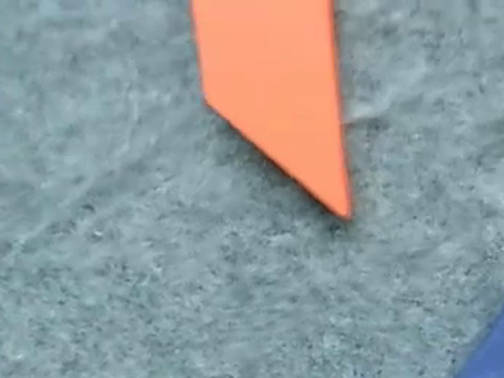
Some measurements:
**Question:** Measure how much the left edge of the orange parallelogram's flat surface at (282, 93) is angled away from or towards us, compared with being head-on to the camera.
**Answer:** 13° away from us.

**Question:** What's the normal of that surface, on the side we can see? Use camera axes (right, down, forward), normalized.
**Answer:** [-0.26, -0.04, -0.96]

